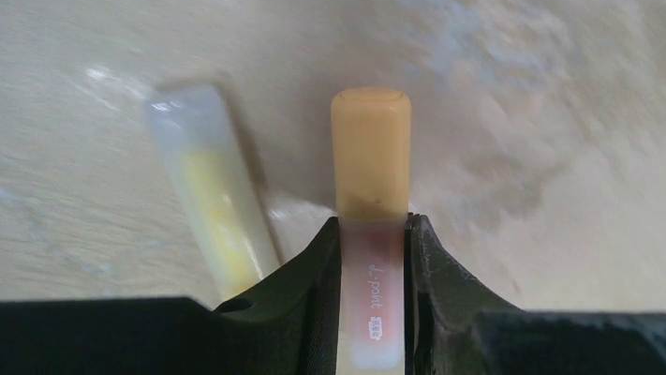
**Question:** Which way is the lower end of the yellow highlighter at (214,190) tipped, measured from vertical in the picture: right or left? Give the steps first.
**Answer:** Ends: lower (253,286); upper (173,90)
Result: Right

